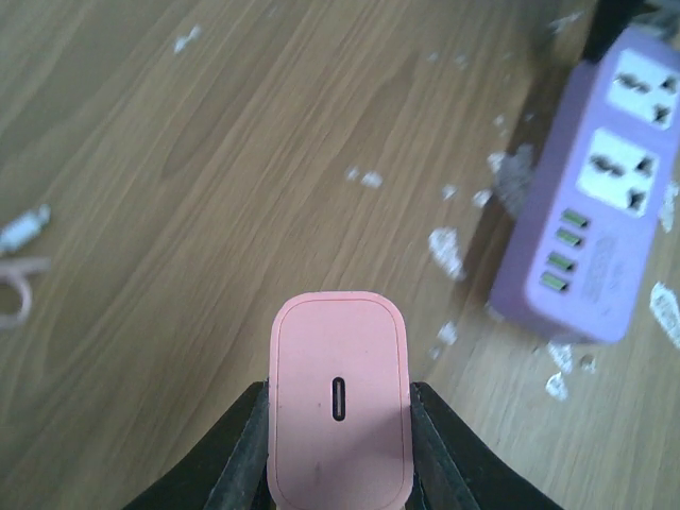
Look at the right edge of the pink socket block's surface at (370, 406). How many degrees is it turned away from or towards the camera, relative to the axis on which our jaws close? Towards by 2°
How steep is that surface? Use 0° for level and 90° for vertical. 10°
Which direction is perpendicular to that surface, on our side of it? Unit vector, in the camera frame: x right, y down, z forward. x=-0.04, y=-0.33, z=-0.94
